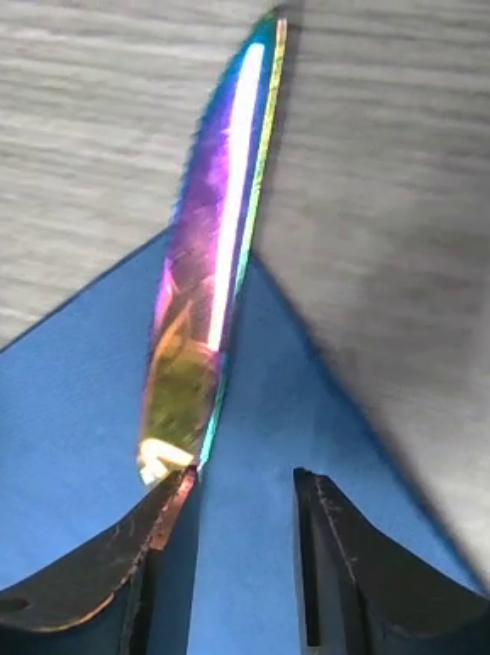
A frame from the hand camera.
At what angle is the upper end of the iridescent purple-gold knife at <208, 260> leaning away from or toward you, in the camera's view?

Toward me by 35°.

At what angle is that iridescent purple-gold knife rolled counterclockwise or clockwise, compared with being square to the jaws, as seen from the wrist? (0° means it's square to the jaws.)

Clockwise by 13°.

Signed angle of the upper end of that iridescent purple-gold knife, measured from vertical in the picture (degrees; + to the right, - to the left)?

12

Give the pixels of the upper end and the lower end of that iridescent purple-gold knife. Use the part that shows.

<263, 3> and <160, 486>

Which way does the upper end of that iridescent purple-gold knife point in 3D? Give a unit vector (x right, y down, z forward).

[0.22, -0.79, -0.58]

